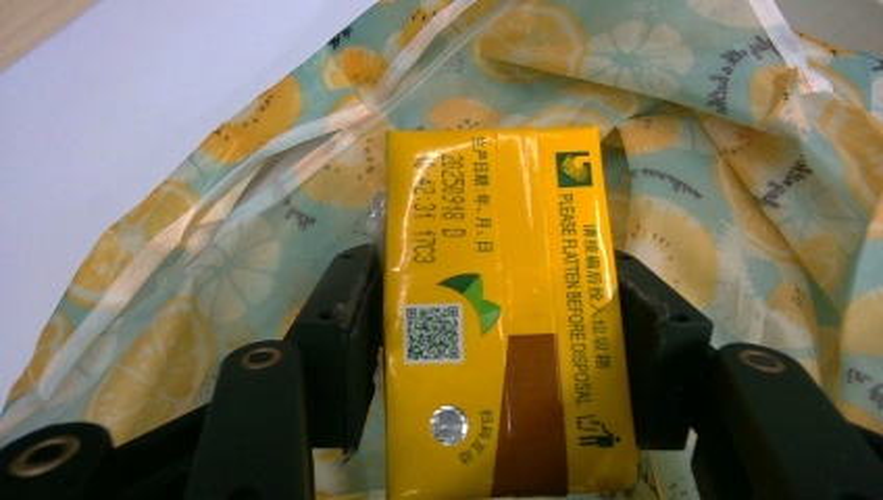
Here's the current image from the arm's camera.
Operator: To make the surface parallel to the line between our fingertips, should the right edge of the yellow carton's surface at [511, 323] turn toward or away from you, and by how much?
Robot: 0°
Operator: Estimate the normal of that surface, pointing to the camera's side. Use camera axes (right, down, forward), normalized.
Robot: (0.00, -0.25, -0.97)
